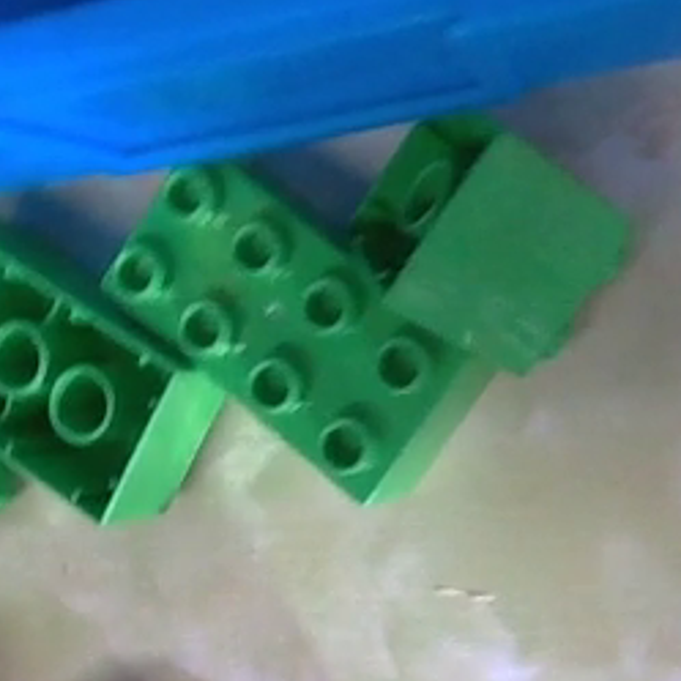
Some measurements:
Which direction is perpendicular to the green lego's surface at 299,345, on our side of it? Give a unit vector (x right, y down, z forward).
[-0.45, -0.04, -0.89]
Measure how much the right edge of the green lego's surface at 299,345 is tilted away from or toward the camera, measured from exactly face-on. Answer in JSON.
{"direction": "toward", "degrees": 29}
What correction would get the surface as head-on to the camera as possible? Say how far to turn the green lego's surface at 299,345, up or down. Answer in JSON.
{"turn": "down", "degrees": 2}
